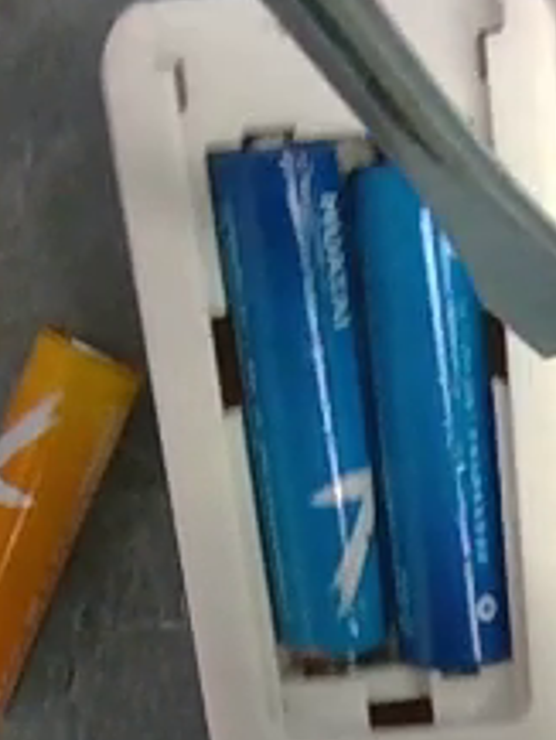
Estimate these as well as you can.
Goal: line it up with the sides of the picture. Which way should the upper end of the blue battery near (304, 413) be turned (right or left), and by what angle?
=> turn it right by 6 degrees
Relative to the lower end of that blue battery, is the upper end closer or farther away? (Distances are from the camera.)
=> closer
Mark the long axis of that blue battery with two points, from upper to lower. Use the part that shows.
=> (276, 145) and (331, 660)
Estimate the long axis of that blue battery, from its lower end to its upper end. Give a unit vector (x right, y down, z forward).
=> [-0.10, -0.99, -0.11]
